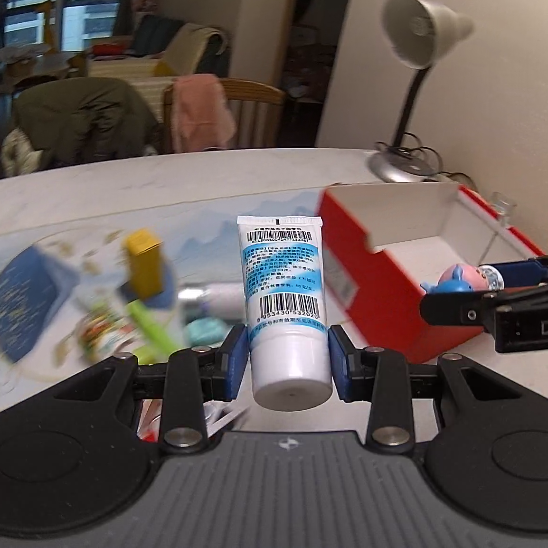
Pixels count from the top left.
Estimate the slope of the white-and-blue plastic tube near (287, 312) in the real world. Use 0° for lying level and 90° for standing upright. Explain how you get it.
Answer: Ends: upper (283, 212); lower (290, 410)
Axis, lower to upper (right, down, forward): (0.00, -0.79, 0.62)
Up: (0.16, -0.73, -0.67)
Result: 9 deg
